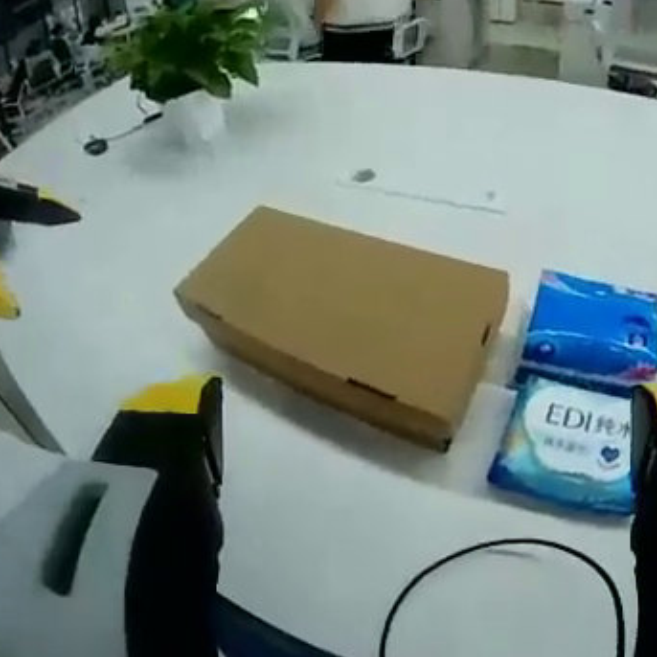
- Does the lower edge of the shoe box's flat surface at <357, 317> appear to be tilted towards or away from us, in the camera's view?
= Towards.
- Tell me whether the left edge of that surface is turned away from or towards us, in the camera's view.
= Away.
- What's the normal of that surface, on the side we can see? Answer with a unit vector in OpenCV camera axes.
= x=-0.21, y=-0.57, z=-0.79
